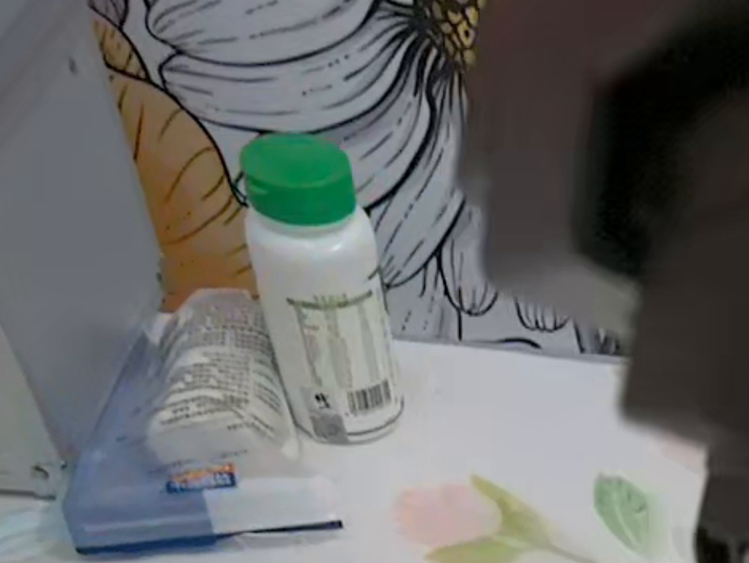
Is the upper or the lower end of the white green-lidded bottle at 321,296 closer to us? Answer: the upper end
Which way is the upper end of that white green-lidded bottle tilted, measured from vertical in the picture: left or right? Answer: left
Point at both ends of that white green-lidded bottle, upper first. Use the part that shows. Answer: 292,135 and 346,442
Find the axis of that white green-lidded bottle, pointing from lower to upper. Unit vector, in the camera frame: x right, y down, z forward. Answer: (-0.05, -0.90, -0.43)
